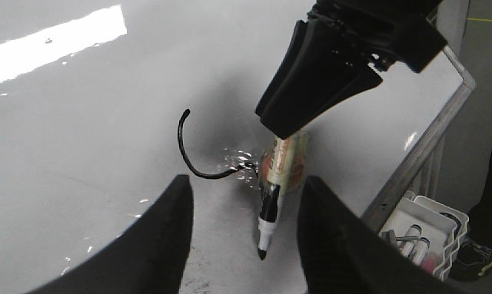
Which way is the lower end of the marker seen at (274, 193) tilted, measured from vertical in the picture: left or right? left
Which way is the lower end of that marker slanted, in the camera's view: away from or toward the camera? away
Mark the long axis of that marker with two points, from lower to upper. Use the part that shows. (259, 259) and (287, 133)
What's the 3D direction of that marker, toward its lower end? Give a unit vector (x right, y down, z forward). [-0.18, 0.90, 0.39]
